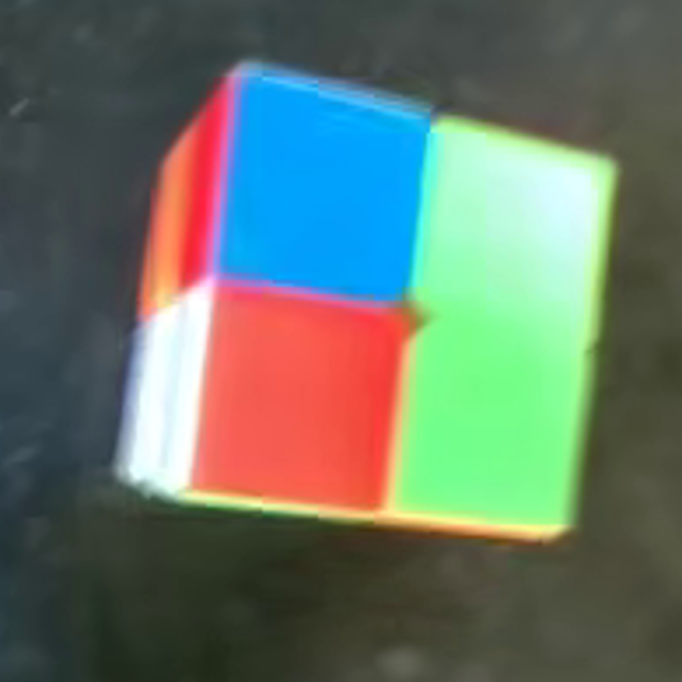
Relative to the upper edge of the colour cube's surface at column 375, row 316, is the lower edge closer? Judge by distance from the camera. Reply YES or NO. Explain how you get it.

Normal (right, down, forward): (0.28, -0.12, -0.95)
Result: YES

